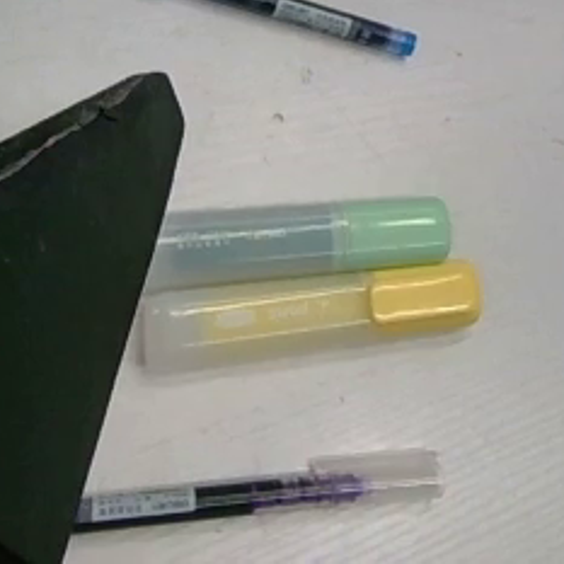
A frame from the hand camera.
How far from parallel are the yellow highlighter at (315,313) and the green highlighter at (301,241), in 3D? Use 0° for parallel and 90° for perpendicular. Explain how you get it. Ends: right (479,292); left (143,334)
Axis, left to right (right, down, forward): (0.98, -0.09, 0.16)
Other ends: right (450,230); left (145,252)
Other axis, left to right: (0.99, -0.06, 0.13)
Result: 2 degrees
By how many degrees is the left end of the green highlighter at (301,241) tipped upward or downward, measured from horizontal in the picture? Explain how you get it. Ends: left (145,252); right (450,230)
Result: Down by 4 degrees
